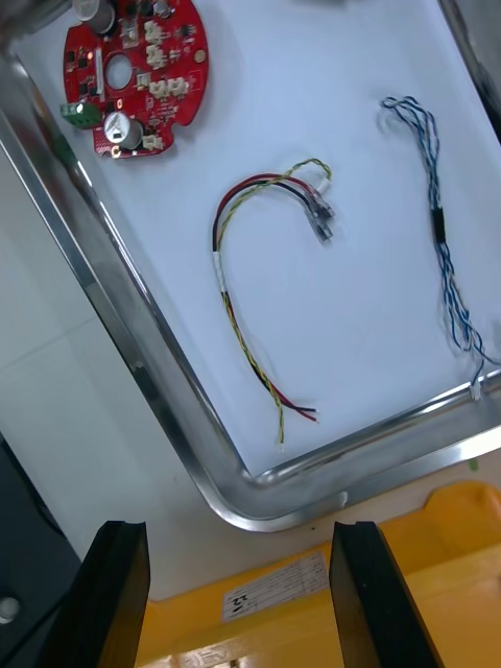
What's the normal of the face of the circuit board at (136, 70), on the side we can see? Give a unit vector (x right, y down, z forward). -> x=-0.29, y=0.19, z=-0.94
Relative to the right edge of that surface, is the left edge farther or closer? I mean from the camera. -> farther
